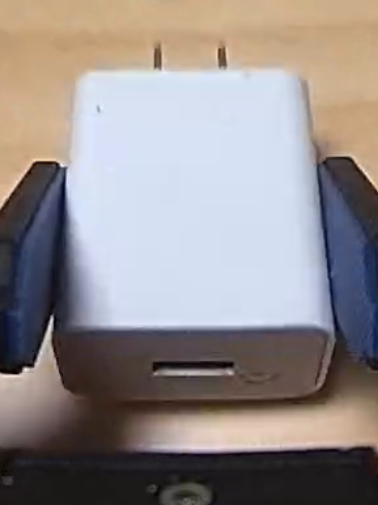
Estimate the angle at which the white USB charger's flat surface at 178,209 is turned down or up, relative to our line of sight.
up by 34 deg

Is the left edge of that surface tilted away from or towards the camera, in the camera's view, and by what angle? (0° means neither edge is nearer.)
away from the camera by 2 deg

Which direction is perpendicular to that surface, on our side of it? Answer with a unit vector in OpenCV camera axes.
x=-0.03, y=-0.52, z=-0.85

